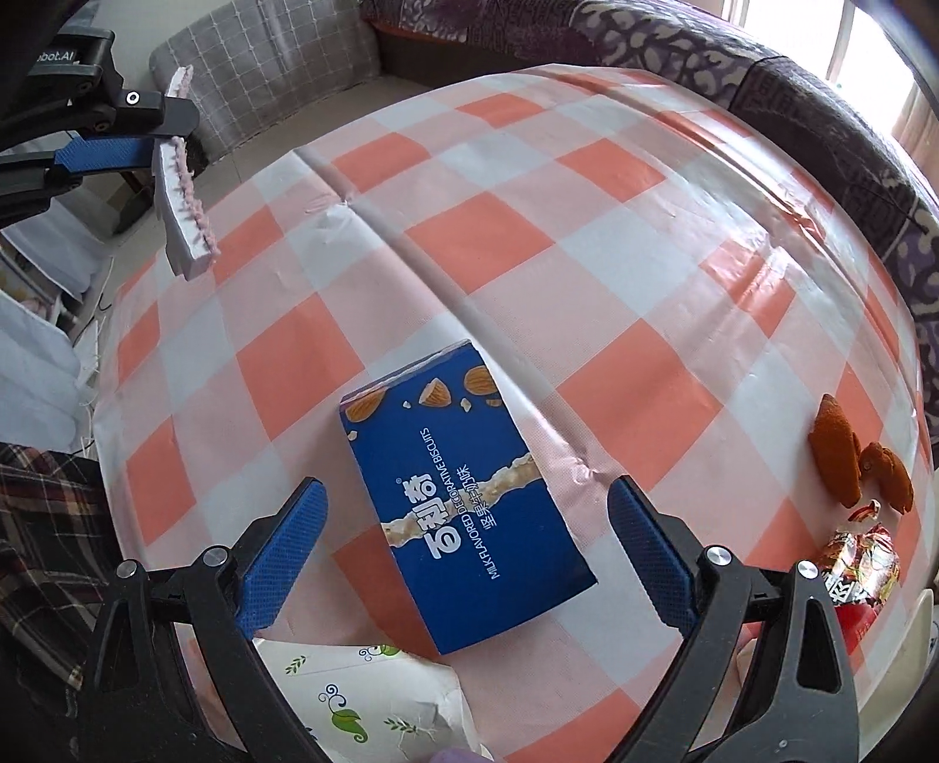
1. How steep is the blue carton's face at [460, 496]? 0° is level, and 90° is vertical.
1°.
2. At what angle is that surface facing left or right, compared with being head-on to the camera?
Left by 6°.
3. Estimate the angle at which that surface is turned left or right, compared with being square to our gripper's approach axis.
Left by 6°.
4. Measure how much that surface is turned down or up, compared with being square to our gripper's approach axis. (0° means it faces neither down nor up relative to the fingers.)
Up by 35°.
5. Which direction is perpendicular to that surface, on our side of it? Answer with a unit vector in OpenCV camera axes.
[-0.08, -0.35, -0.93]
